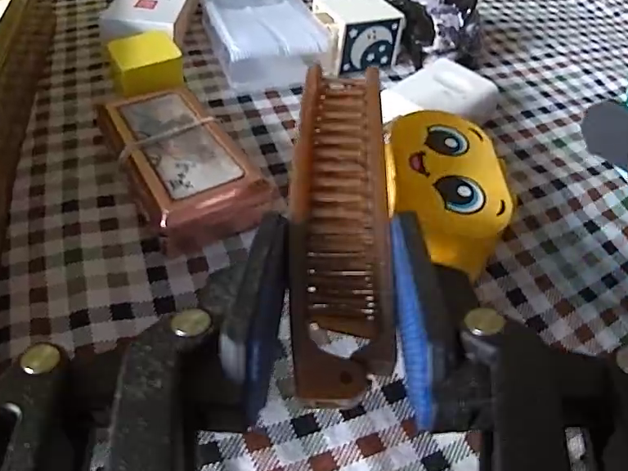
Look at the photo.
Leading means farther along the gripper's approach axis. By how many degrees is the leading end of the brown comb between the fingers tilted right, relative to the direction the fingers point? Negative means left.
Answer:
0
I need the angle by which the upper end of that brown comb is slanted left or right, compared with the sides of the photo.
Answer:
Left by 1 degree.
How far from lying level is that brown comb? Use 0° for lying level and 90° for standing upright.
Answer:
16 degrees.
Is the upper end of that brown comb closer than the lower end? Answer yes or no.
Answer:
No.
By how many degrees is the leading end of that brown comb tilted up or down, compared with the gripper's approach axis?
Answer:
Up by 35 degrees.
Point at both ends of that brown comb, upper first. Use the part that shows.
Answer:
(338, 66) and (341, 405)
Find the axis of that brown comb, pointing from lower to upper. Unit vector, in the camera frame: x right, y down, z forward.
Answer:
(0.02, -0.91, 0.41)
